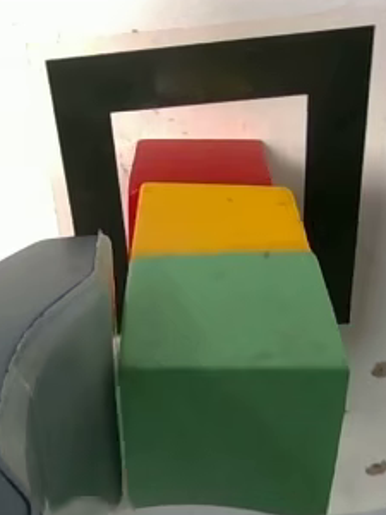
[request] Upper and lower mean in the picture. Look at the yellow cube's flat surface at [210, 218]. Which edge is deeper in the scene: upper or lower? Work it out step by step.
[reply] Normal (right, down, forward): [0.01, -0.88, -0.48]
Result: Upper.
